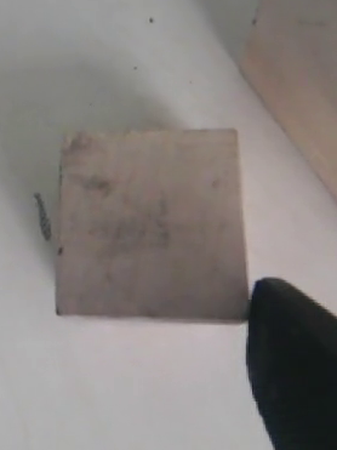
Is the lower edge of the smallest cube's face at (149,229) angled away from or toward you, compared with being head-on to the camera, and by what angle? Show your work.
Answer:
Normal (right, down, forward): (-0.01, -0.21, -0.98)
Result: Toward by 12 degrees
